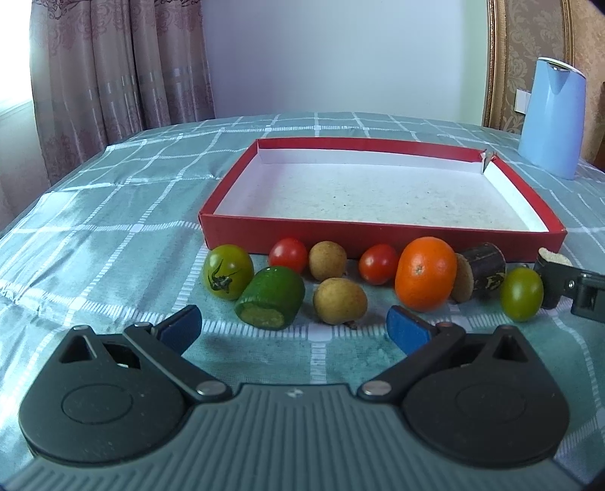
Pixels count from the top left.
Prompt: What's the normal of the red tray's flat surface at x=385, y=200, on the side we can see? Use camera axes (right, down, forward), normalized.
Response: (-0.03, -0.77, -0.63)

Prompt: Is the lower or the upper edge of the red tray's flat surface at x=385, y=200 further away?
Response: upper

